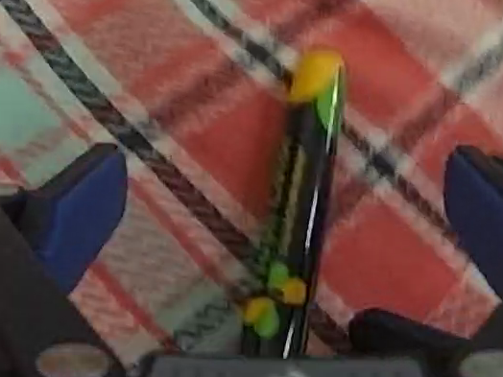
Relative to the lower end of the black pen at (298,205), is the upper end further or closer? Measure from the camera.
Further
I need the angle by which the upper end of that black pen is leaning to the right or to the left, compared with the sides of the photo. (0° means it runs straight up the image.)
Right by 10 degrees
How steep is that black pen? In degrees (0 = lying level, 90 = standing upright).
0 degrees
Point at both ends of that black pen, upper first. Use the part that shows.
(325,49) and (269,359)
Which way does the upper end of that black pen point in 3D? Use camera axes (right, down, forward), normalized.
(0.19, -0.88, 0.43)
